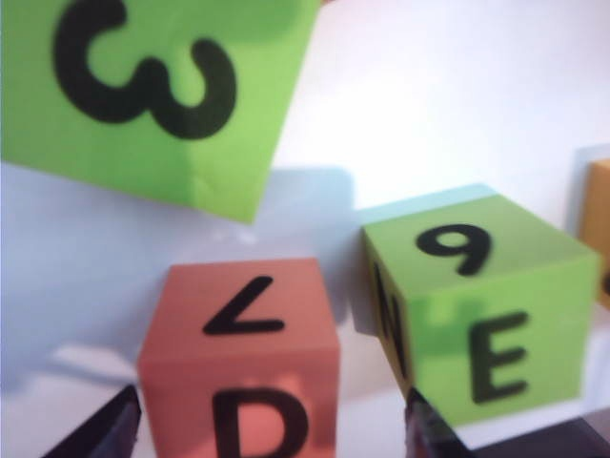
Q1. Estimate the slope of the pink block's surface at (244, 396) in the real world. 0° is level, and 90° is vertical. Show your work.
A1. Normal (right, down, forward): (0.10, 0.37, -0.92)
Up: (0.11, 0.42, -0.90)
Result: 3 degrees

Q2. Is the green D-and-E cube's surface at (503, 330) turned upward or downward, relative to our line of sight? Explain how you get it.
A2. Normal (right, down, forward): (0.11, 0.39, -0.91)
Result: Down

